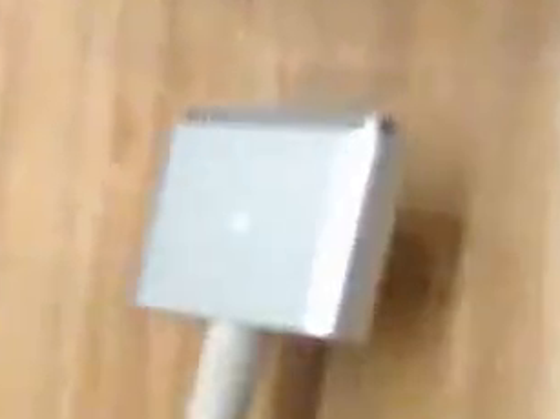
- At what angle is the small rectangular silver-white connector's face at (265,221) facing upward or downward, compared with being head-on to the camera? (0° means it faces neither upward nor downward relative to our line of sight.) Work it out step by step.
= Normal (right, down, forward): x=-0.56, y=-0.27, z=-0.78
Result: up by 19°
